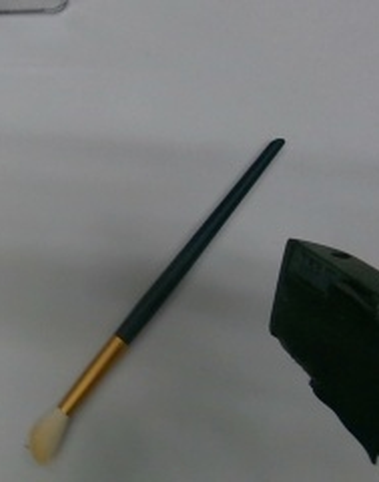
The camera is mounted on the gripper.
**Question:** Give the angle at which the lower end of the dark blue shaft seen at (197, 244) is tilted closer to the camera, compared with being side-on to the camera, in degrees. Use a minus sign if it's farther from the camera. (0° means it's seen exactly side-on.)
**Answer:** 20

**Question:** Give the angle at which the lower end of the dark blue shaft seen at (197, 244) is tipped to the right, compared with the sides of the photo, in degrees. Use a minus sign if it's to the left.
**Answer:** -38

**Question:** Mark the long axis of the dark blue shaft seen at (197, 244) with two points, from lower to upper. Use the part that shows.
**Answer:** (121, 339) and (281, 139)

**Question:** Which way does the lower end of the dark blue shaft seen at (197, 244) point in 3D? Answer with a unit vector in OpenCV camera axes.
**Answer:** (-0.58, 0.75, -0.31)

